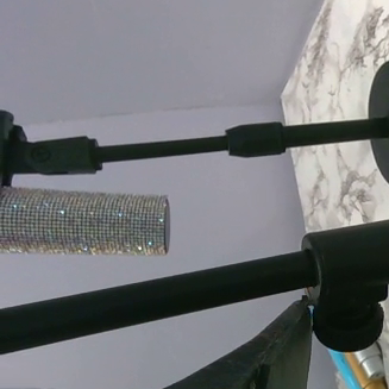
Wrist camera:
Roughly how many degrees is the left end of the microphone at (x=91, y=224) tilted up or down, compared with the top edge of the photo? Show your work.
Ends: left (x=0, y=221); right (x=168, y=227)
Result: 2° up

